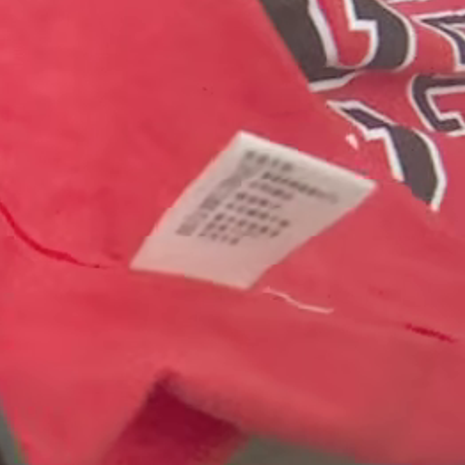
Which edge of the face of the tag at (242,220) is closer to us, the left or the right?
the left edge
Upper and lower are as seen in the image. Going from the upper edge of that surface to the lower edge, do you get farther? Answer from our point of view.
yes
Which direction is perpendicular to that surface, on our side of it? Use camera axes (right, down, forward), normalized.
(0.20, 0.78, -0.59)
